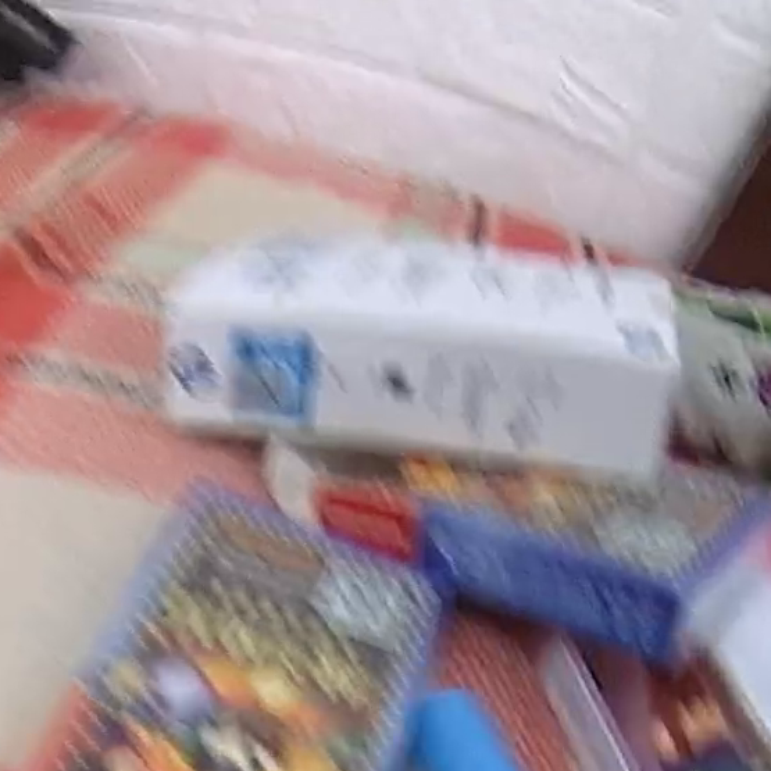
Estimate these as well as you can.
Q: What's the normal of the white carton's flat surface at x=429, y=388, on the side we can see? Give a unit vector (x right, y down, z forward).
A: [-0.20, 0.30, -0.93]
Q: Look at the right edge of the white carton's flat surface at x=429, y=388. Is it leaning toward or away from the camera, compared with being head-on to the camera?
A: Toward the camera
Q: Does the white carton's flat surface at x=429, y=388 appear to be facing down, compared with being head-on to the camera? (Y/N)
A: Y
